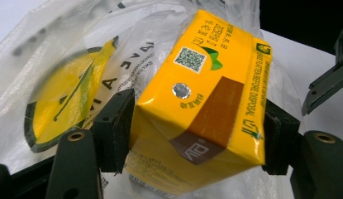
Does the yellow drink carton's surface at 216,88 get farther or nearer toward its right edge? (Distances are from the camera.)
Farther.
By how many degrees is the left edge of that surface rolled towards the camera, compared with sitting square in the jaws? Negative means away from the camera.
10
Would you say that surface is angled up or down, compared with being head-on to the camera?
Up.
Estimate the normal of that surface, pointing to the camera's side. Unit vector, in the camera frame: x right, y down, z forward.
[0.20, -0.48, -0.86]
